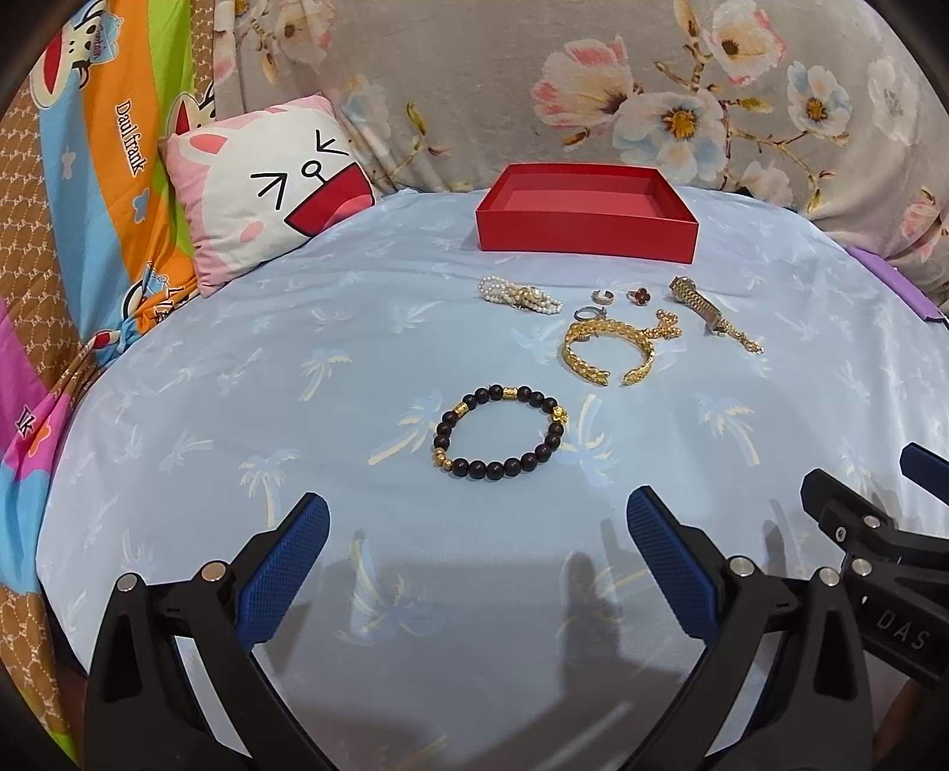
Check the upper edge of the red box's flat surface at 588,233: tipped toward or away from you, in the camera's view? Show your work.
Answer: Normal (right, down, forward): x=-0.24, y=0.69, z=-0.68
Result: toward
